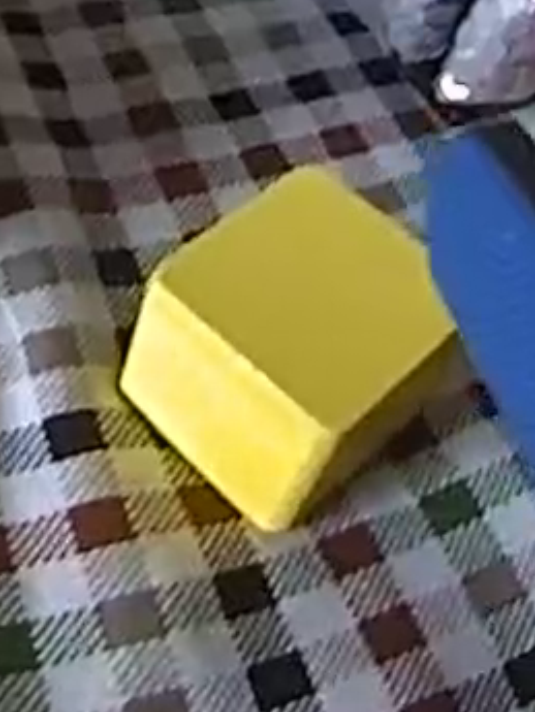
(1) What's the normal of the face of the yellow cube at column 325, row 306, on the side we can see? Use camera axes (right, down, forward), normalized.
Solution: x=0.21, y=-0.54, z=-0.81
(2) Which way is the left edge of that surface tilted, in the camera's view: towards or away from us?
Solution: towards
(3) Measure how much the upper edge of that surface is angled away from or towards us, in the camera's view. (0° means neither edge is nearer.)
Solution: 36 degrees away
